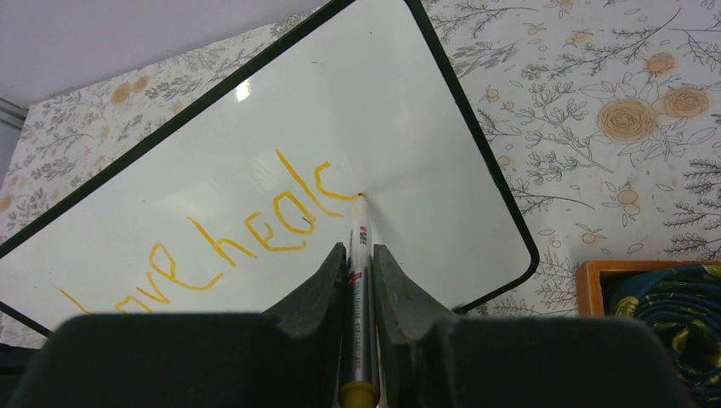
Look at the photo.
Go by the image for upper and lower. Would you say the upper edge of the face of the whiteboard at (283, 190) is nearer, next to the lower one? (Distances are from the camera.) yes
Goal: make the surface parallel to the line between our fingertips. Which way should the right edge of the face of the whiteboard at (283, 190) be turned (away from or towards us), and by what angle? turn it 5 degrees towards us
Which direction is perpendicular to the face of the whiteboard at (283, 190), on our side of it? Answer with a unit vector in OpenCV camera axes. (0.07, 0.48, -0.88)
